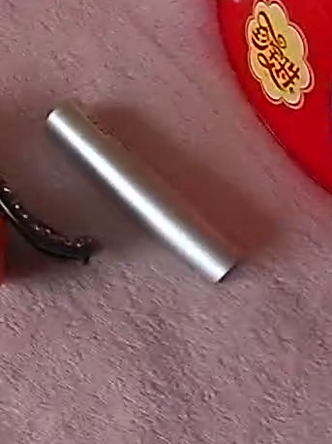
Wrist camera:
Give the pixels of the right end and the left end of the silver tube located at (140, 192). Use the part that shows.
(230, 270) and (54, 108)
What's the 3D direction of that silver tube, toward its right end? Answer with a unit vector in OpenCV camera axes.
x=0.72, y=0.68, z=-0.10
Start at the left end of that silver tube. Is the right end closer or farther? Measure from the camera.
Closer
